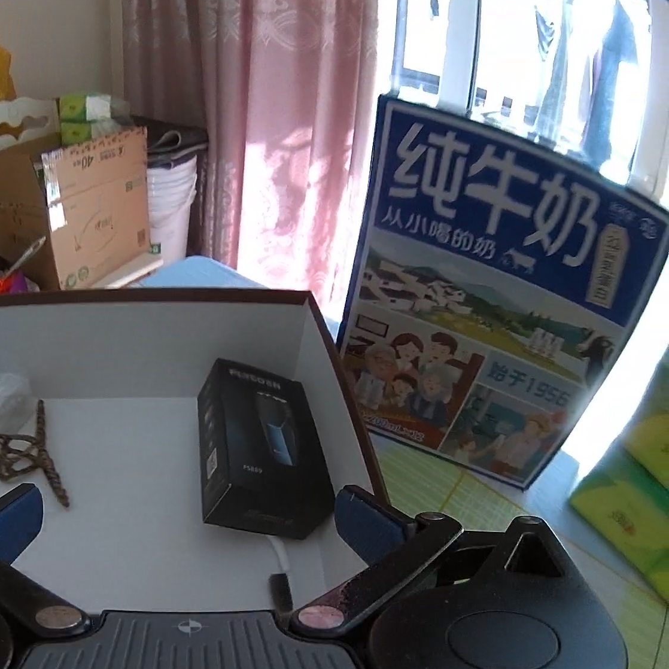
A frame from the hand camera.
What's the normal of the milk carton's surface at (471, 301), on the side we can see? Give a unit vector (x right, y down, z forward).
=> [-0.27, 0.51, -0.82]
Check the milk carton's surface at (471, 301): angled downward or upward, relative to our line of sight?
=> Down.
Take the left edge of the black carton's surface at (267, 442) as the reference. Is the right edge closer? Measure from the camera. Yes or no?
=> No.
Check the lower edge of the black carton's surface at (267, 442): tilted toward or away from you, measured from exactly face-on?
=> Toward.
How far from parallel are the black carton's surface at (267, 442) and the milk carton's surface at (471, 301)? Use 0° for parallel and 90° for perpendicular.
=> 77°.
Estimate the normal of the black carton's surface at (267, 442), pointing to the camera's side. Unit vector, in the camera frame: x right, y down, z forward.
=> [0.50, -0.77, -0.39]
